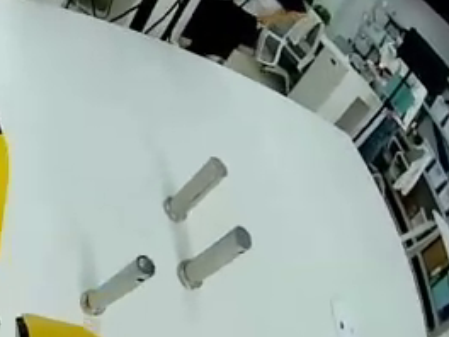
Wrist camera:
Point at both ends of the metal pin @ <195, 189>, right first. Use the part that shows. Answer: <222, 162> and <168, 215>
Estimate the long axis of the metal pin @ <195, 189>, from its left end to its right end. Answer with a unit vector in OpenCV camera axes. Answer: (0.64, -0.61, -0.46)
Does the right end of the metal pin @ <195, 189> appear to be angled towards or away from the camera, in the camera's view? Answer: towards
